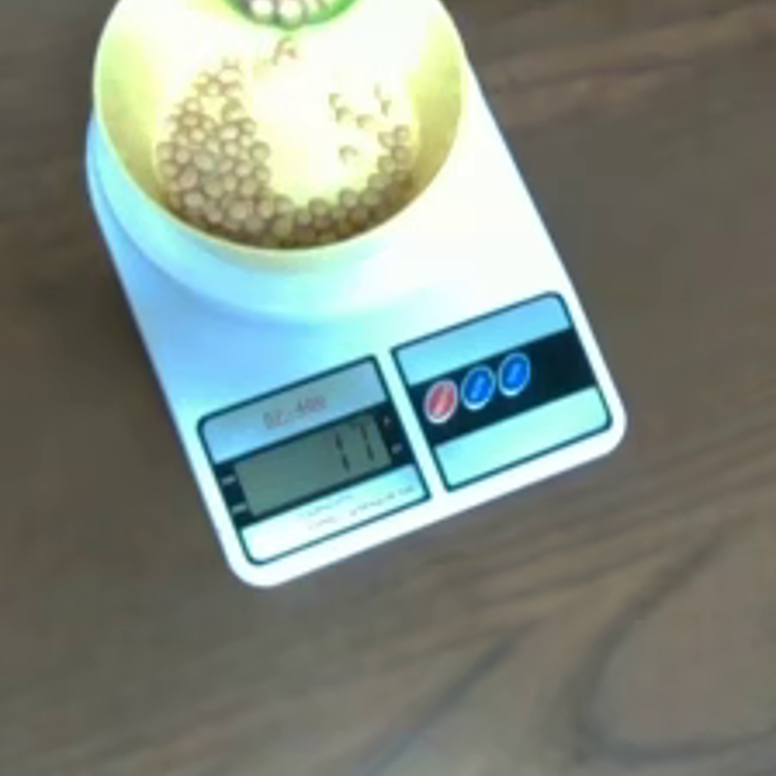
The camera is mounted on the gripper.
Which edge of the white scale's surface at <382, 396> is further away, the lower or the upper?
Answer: Upper.
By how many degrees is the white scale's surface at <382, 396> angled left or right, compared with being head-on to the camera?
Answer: 6 degrees right.
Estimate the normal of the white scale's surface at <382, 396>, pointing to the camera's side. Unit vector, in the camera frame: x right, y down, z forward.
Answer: x=0.11, y=-0.24, z=-0.97
